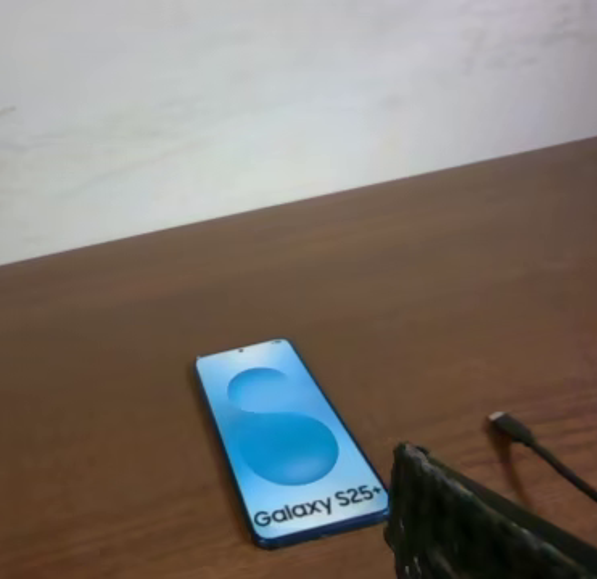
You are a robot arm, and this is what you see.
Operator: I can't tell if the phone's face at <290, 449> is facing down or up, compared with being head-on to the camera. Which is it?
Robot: up
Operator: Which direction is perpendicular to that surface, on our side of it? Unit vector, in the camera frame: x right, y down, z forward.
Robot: x=-0.04, y=-0.85, z=-0.53
